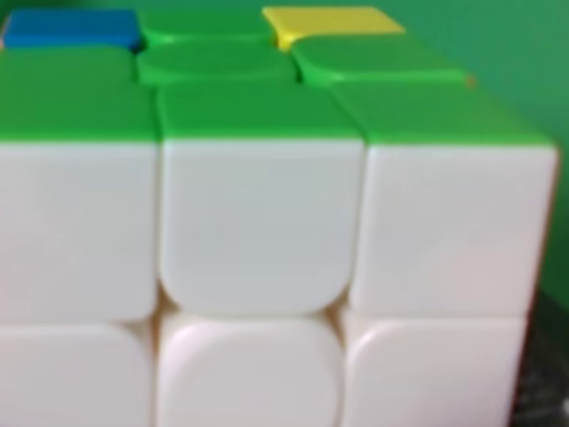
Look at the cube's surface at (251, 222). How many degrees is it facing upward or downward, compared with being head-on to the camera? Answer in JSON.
{"direction": "down", "degrees": 30}
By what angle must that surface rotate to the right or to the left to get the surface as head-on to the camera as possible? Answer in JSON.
{"turn": "left", "degrees": 10}
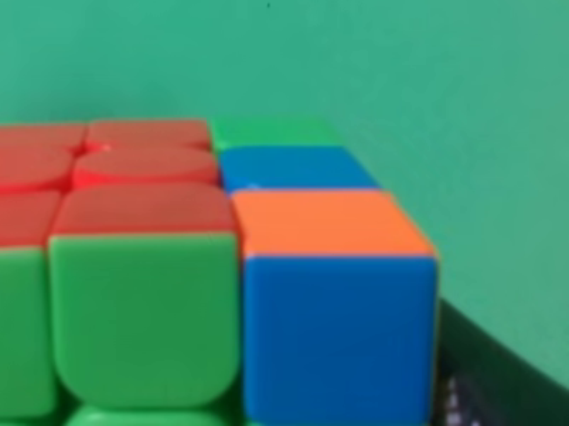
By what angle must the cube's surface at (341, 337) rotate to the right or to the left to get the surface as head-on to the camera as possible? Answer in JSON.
{"turn": "left", "degrees": 11}
